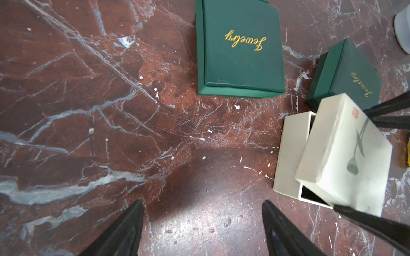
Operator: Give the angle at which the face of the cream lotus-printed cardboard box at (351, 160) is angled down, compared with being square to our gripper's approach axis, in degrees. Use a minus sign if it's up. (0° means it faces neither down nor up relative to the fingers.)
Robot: -33
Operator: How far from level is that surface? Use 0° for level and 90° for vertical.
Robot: 1°
